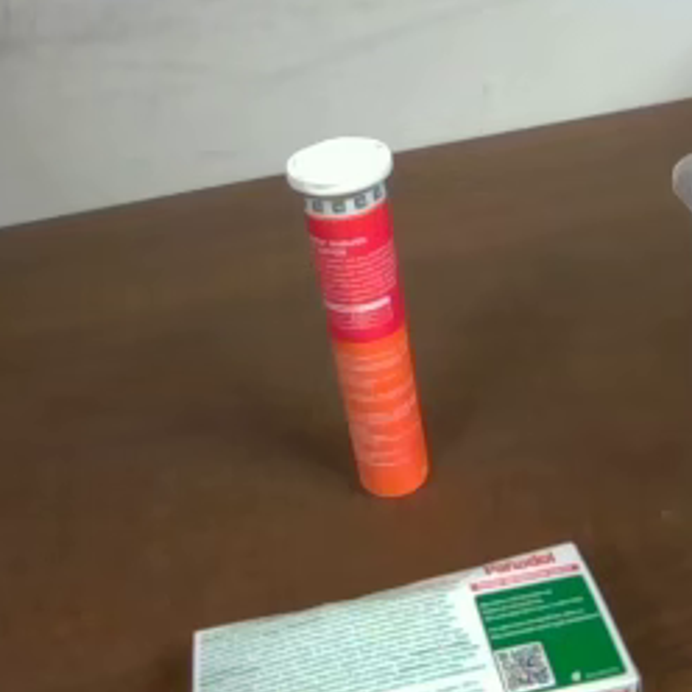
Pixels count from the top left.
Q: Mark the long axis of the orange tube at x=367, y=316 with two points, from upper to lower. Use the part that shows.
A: x=333, y=139 and x=401, y=495
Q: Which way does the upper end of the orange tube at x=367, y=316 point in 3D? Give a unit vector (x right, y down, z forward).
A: (-0.17, -0.78, -0.60)
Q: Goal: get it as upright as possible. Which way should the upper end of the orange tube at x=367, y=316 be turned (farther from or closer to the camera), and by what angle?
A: turn it farther from the camera by 3 degrees
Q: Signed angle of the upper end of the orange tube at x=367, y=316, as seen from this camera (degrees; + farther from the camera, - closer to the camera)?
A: -37
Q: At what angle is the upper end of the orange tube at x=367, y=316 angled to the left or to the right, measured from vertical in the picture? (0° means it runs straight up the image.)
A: left by 11 degrees
